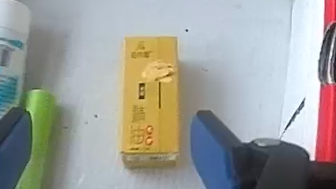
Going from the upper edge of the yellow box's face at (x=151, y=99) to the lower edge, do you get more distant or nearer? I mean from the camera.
nearer

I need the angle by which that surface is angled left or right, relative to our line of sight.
3° left

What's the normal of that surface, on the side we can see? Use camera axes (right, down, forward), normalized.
(-0.03, -0.40, -0.92)

